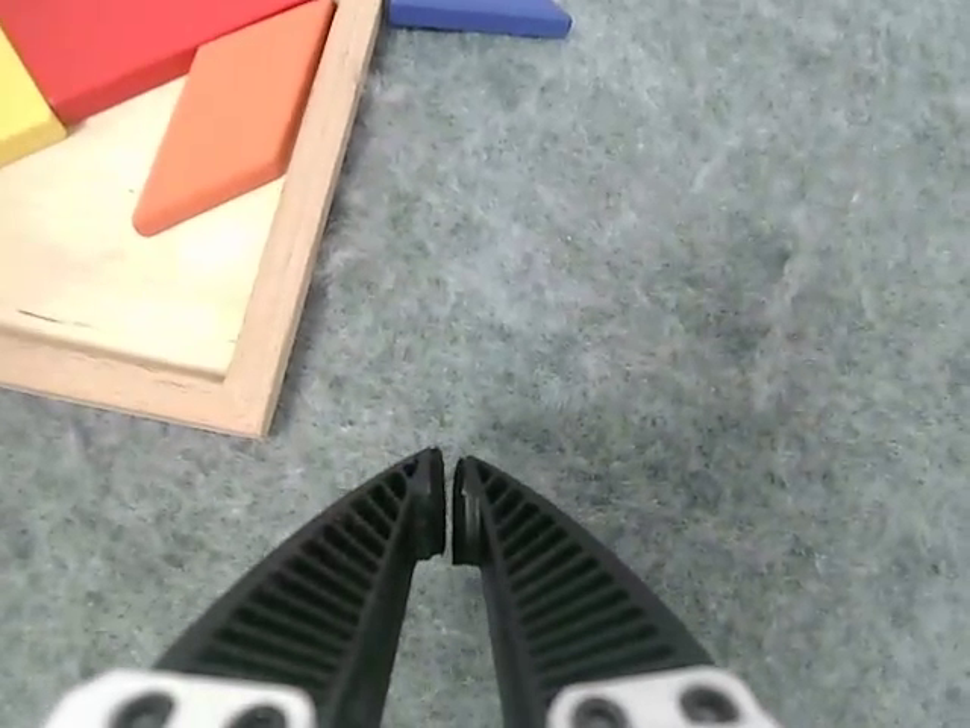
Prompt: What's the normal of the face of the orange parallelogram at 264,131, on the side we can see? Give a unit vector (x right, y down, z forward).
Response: [0.08, -0.18, -0.98]

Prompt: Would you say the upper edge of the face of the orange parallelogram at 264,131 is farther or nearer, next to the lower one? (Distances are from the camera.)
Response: Farther

